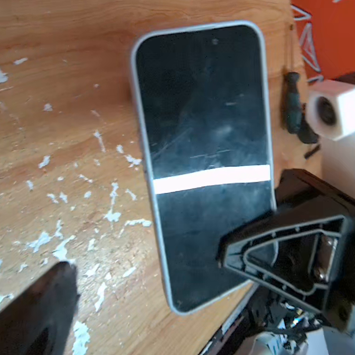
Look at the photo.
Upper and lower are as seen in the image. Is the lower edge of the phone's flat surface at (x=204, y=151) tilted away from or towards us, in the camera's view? Away.
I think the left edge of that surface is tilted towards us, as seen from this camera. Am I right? Yep.
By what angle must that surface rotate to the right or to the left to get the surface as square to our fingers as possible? Turn it 25° left.
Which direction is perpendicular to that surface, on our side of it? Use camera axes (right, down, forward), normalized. (0.29, 0.36, -0.89)
